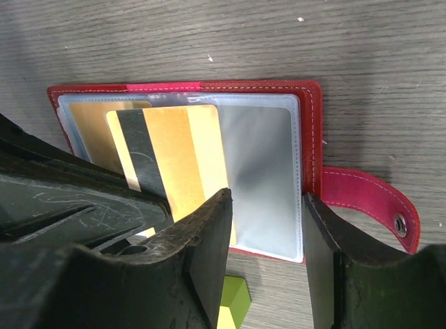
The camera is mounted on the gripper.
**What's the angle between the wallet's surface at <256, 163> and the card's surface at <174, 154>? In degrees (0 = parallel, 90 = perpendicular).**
11 deg

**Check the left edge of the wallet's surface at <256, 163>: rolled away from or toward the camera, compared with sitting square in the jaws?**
Away

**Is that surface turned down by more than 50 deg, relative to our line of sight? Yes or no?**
No

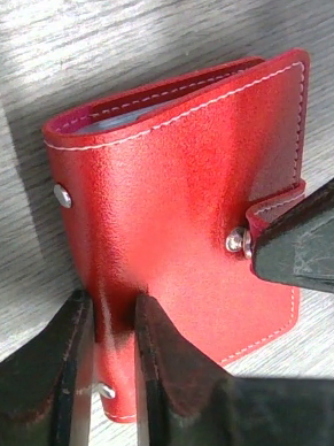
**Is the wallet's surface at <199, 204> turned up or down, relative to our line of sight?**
Down

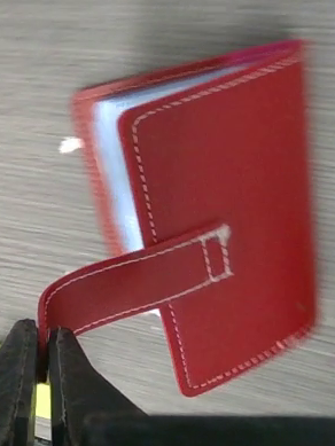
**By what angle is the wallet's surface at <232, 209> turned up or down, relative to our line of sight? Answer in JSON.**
{"direction": "down", "degrees": 12}

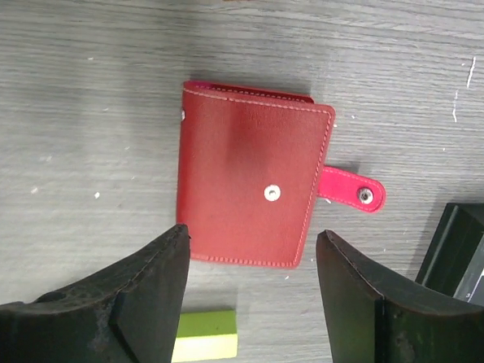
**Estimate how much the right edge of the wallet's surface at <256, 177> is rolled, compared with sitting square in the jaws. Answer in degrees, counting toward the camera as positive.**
-6

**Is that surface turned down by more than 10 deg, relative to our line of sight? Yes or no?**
Yes

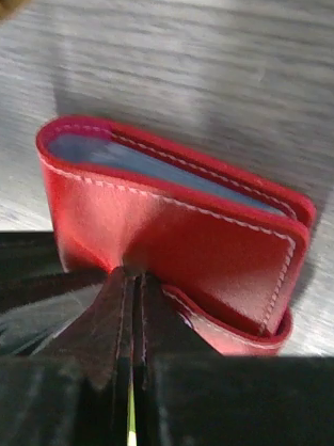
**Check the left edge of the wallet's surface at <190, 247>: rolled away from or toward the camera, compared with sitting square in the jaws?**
Away

